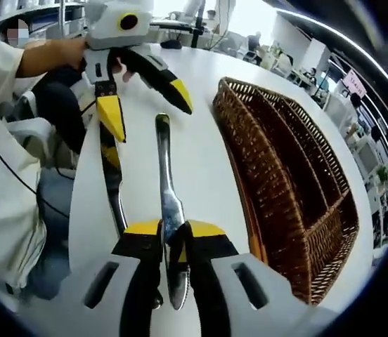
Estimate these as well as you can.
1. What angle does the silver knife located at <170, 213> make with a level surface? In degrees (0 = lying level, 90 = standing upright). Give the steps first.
Ends: upper <161, 113>; lower <179, 309>
Axis, lower to upper (right, down, forward): (-0.17, -0.86, 0.48)
Up: (0.27, -0.52, -0.81)
Result: 1 degree
